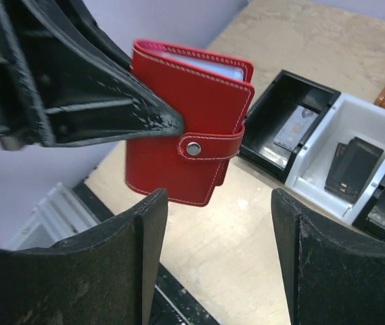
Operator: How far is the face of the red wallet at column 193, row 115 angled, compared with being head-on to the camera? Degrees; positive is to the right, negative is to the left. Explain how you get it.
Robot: Normal (right, down, forward): (-0.08, 0.54, -0.84)
Result: -5
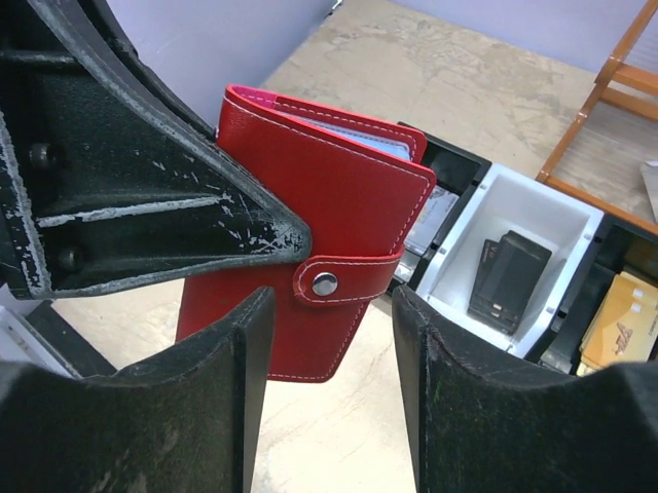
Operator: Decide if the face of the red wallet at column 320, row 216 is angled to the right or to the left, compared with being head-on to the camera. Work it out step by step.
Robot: Normal (right, down, forward): (0.19, 0.46, -0.87)
Result: right
